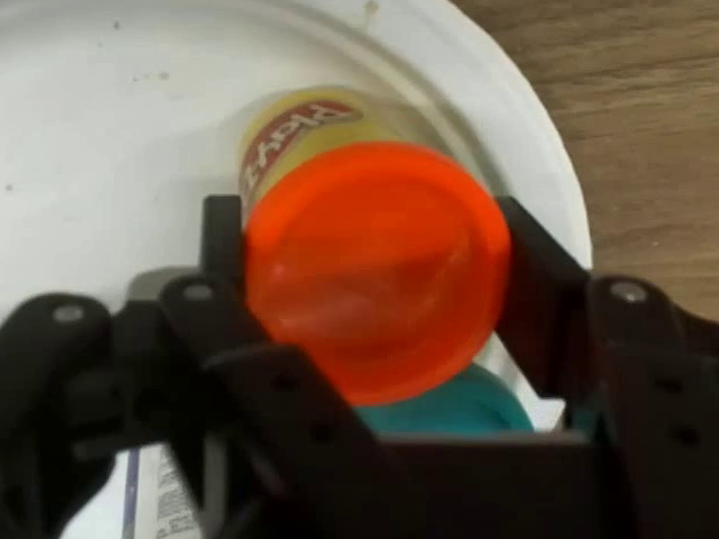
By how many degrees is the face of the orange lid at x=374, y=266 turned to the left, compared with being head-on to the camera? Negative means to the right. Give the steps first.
Normal (right, down, forward): (0.19, 0.40, -0.90)
Result: -13
